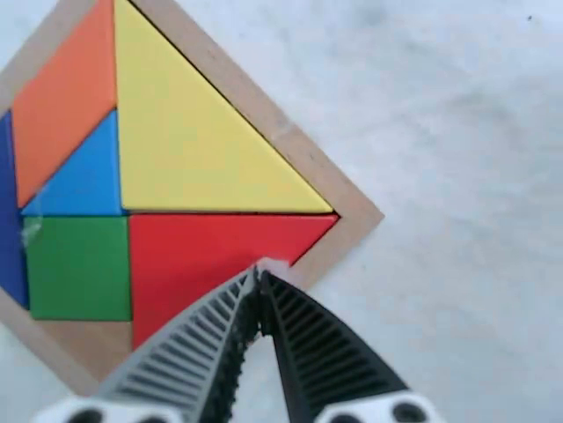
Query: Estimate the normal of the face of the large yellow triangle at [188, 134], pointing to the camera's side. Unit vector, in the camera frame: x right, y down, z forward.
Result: x=-0.09, y=0.09, z=-0.99
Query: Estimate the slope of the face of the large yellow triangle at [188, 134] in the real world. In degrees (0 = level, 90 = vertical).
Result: 0°
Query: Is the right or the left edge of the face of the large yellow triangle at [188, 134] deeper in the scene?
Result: the left edge
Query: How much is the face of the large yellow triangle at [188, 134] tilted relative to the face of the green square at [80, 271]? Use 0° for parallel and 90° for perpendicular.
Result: 1°
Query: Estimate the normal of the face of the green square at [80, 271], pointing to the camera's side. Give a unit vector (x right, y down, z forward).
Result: x=-0.08, y=0.11, z=-0.99
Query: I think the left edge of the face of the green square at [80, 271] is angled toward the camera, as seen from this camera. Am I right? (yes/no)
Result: no
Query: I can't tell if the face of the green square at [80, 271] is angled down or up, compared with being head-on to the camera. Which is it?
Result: down
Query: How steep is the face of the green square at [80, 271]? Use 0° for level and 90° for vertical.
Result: 2°
